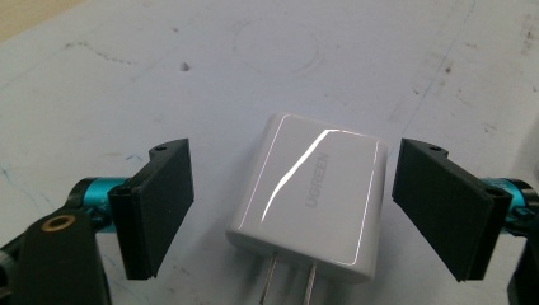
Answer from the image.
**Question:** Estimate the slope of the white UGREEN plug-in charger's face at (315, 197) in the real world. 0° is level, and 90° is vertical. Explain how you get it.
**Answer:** Normal (right, down, forward): (0.05, -0.50, -0.87)
Up: (0.05, -0.50, -0.86)
Result: 0°

